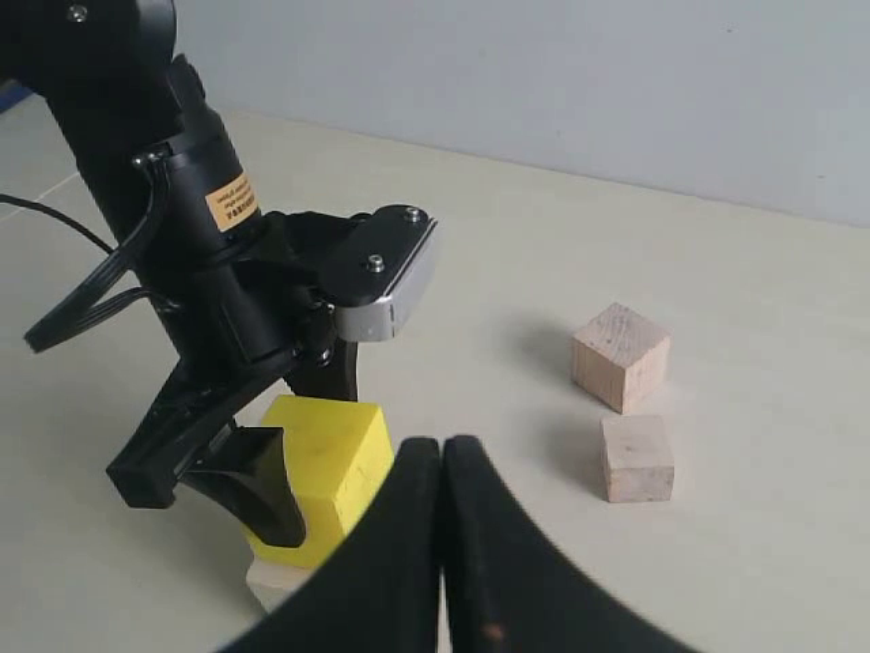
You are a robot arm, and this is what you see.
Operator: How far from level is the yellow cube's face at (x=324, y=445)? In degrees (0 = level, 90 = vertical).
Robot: 2 degrees
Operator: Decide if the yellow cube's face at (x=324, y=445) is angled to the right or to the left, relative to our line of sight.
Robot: to the left
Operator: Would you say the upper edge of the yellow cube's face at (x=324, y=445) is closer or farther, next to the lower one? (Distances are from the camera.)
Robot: farther
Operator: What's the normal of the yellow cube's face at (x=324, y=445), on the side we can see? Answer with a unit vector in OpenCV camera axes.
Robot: (-0.13, -0.71, -0.69)
